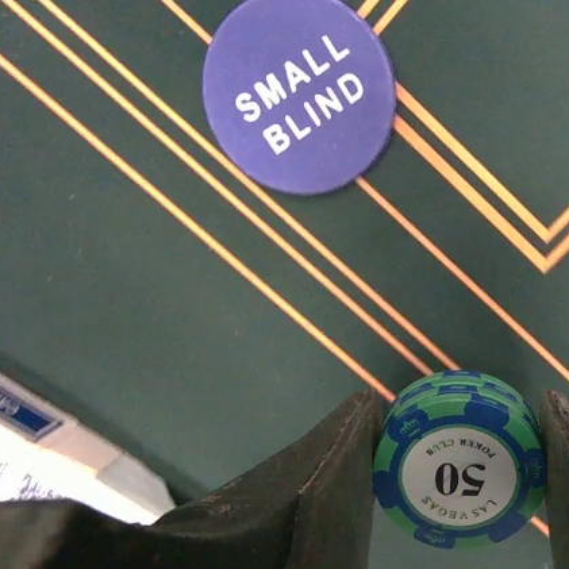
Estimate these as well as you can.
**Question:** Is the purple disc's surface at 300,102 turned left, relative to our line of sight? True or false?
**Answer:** true

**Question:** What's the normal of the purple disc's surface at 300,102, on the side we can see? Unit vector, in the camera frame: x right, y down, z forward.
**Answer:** [-0.30, 0.20, -0.93]

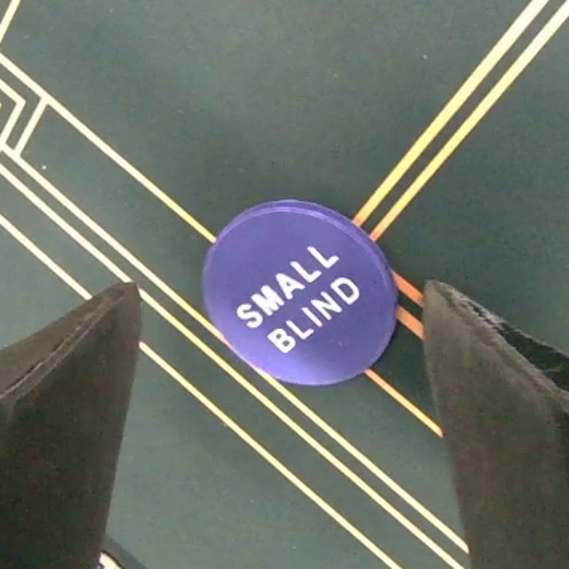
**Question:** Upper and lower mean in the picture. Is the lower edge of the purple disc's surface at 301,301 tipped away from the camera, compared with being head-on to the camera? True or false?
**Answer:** true

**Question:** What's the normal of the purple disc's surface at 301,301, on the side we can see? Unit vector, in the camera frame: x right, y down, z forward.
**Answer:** [-0.32, 0.32, -0.89]

